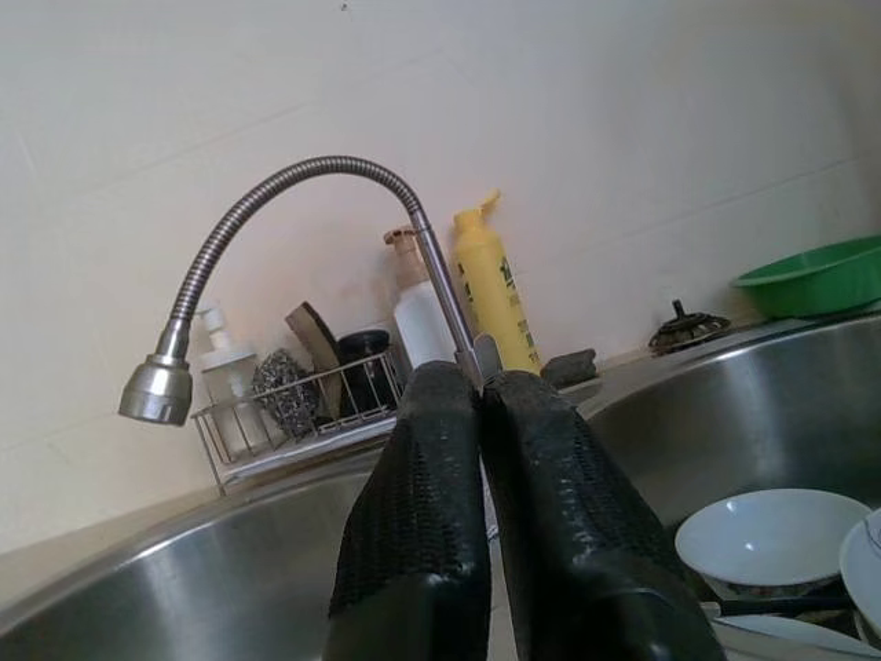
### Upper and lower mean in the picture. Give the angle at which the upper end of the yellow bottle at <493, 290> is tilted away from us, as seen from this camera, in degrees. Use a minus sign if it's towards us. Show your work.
Ends: upper <460, 204>; lower <525, 376>
Axis, lower to upper (right, down, forward): (-0.34, -0.94, 0.05)
Result: 5

